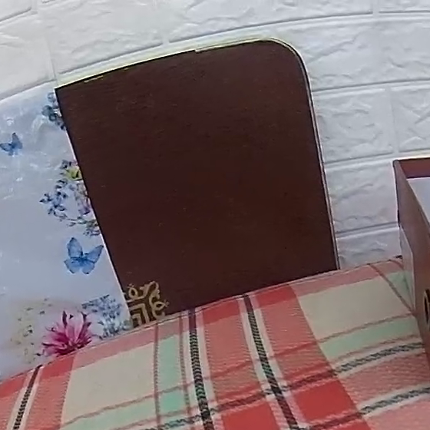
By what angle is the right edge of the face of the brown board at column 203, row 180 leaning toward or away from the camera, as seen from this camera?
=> Away by 5°.
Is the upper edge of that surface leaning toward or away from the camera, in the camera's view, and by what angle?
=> Toward by 6°.
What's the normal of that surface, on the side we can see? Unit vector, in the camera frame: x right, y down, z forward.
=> [0.10, 0.16, -0.98]
